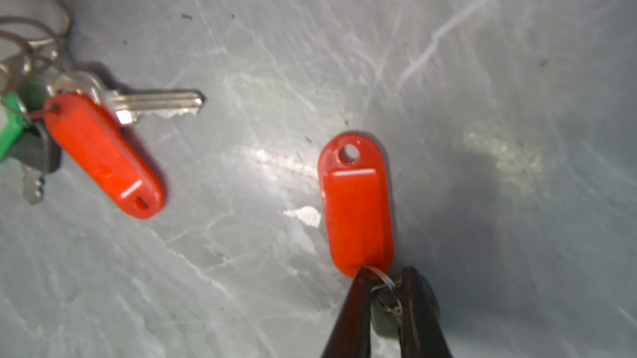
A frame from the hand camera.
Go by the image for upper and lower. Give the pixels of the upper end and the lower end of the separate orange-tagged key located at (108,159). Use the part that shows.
(55,96) and (154,214)
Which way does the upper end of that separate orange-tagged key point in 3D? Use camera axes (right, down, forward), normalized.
[-0.57, -0.79, -0.23]
